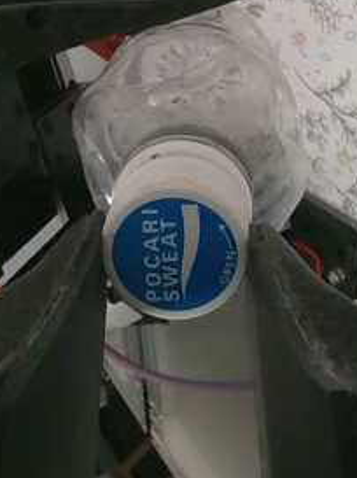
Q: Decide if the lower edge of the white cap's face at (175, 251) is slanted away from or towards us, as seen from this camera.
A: away
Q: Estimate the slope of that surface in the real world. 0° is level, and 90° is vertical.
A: 62 degrees
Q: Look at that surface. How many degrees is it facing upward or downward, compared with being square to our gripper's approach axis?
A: up by 36 degrees
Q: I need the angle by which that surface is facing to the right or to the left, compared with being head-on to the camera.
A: left by 3 degrees
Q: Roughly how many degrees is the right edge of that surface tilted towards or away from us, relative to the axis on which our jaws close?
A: towards by 1 degree
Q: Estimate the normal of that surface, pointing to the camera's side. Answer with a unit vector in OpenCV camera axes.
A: [-0.04, 0.37, -0.93]
